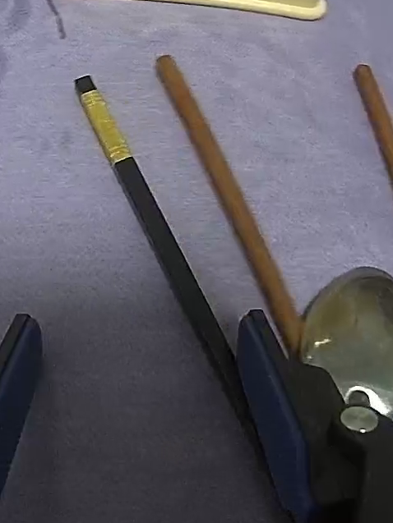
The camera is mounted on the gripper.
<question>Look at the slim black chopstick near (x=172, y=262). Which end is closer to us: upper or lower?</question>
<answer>Lower.</answer>
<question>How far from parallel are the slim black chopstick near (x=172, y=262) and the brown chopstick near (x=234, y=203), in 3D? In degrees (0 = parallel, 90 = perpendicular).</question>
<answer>5°.</answer>
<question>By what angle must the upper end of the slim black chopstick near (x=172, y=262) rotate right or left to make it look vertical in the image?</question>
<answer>Turn it 26° right.</answer>
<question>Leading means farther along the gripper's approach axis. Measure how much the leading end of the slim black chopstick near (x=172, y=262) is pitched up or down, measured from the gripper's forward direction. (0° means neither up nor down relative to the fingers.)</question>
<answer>42° up.</answer>
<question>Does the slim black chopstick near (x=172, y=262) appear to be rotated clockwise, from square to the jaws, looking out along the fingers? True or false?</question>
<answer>False.</answer>
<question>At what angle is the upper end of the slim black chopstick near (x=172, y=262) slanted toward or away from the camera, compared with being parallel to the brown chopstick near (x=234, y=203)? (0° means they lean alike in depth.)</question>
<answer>2° toward.</answer>
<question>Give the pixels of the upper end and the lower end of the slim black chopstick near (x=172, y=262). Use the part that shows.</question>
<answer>(x=81, y=77) and (x=263, y=446)</answer>
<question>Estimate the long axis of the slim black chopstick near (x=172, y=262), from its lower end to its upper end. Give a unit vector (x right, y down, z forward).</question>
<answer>x=-0.43, y=-0.84, z=0.34</answer>
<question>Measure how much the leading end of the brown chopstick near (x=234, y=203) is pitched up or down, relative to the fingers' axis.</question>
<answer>41° up.</answer>
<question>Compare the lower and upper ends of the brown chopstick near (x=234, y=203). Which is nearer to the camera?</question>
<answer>Lower.</answer>
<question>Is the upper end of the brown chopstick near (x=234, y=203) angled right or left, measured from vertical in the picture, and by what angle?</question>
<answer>26° left.</answer>
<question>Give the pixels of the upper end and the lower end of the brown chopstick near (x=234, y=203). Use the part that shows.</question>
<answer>(x=159, y=56) and (x=303, y=352)</answer>
